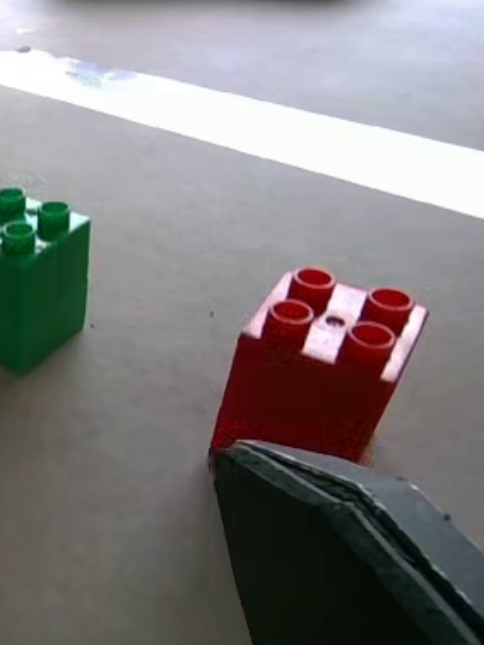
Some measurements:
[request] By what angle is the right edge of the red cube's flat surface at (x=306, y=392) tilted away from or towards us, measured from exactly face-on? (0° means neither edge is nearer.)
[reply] 19 degrees towards us
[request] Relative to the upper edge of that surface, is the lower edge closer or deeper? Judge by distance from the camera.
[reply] Deeper
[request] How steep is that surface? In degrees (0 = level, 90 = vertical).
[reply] 88 degrees
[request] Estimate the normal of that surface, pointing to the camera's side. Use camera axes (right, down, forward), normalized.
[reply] [-0.32, 0.47, -0.82]
